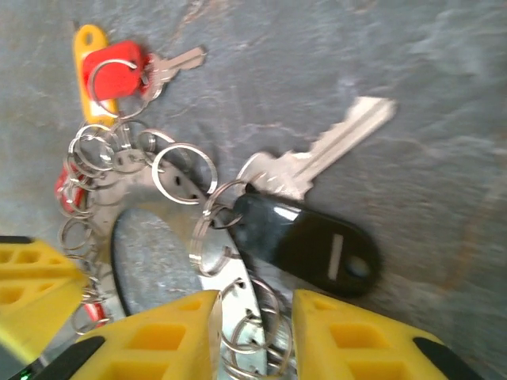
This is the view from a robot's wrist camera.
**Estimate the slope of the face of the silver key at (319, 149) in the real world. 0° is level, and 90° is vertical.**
2 degrees.

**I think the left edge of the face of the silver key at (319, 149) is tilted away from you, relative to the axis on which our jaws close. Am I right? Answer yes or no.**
Yes.

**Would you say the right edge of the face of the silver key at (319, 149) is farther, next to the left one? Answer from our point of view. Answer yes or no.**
No.

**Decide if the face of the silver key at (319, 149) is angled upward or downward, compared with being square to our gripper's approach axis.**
Up.

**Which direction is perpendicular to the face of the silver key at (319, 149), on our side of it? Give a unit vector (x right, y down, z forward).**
x=-0.64, y=0.15, z=-0.75

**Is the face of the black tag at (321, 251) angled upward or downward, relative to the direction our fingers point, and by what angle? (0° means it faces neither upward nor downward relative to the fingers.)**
12 degrees up.

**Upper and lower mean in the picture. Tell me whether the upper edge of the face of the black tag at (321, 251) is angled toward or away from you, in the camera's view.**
Toward.

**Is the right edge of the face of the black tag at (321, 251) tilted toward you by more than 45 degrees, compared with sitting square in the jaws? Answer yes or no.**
No.

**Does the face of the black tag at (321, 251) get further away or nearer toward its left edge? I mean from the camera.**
Further away.

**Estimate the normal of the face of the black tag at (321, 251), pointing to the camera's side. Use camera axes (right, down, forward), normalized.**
x=-0.60, y=0.21, z=-0.77

